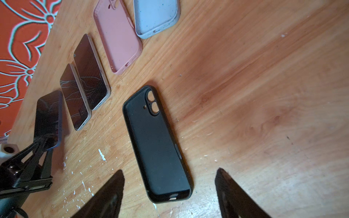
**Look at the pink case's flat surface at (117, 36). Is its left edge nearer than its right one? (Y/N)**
N

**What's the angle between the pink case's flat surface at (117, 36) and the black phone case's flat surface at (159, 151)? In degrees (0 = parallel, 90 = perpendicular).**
2°

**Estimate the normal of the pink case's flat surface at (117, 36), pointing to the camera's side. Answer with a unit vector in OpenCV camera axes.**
(-0.47, 0.04, -0.88)

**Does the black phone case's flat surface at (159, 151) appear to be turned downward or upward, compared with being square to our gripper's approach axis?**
up

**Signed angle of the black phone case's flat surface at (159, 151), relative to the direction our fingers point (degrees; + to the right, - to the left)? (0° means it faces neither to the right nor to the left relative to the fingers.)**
-32

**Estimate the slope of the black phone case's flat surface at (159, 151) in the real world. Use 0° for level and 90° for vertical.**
0°

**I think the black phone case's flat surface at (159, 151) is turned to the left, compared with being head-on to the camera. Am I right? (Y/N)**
Y

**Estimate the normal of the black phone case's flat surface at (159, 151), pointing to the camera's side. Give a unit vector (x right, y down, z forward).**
(-0.45, 0.02, -0.89)

